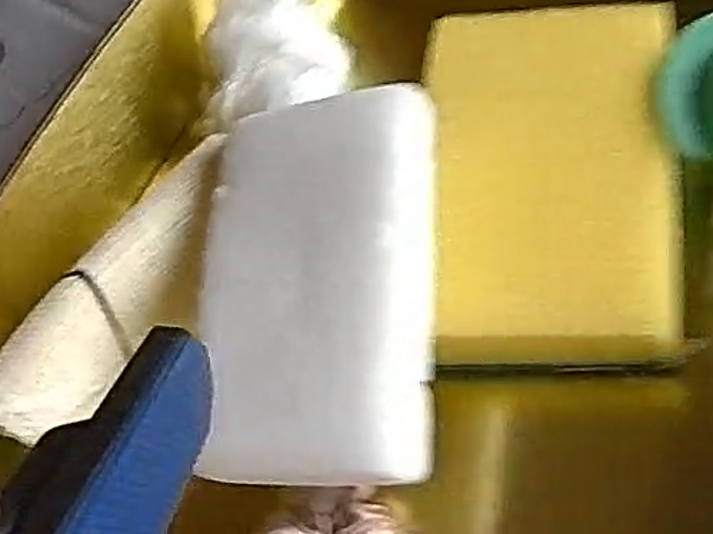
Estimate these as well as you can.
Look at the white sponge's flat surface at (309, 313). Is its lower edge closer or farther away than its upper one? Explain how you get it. Normal (right, down, forward): [-0.40, -0.31, -0.86]
Result: closer
